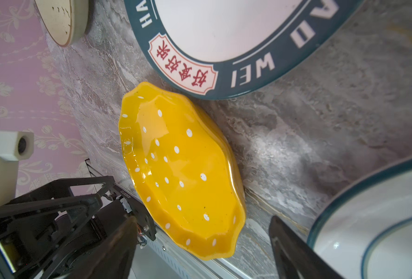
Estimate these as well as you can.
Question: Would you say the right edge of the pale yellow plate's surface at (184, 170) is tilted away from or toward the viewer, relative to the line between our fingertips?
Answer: toward the viewer

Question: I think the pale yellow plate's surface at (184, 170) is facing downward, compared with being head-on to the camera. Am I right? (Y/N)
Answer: Y

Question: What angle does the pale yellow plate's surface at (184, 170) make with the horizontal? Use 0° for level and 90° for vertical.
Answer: 1 degree

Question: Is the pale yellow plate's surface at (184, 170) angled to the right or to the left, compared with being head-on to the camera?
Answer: to the left

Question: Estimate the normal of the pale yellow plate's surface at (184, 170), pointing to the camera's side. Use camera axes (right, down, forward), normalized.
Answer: x=-0.60, y=0.34, z=-0.72

